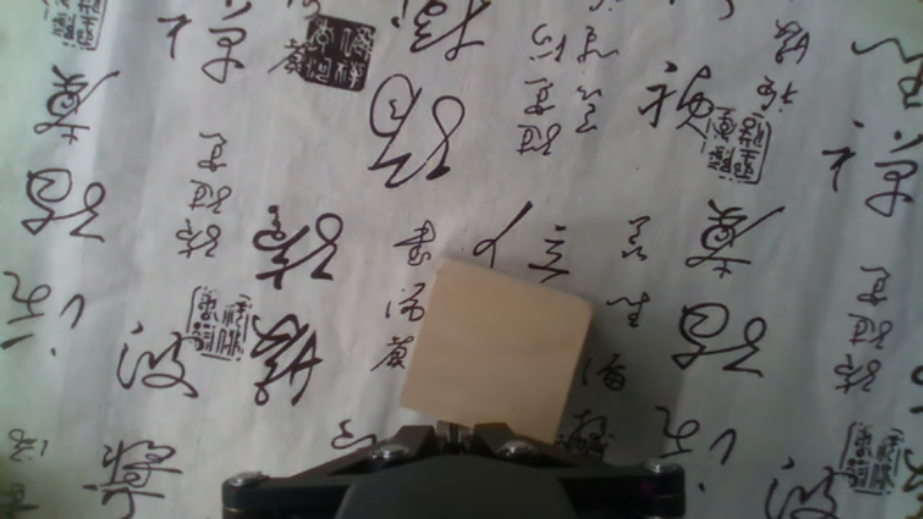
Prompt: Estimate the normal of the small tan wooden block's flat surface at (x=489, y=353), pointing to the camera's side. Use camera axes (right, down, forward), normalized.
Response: x=-0.02, y=0.02, z=-1.00

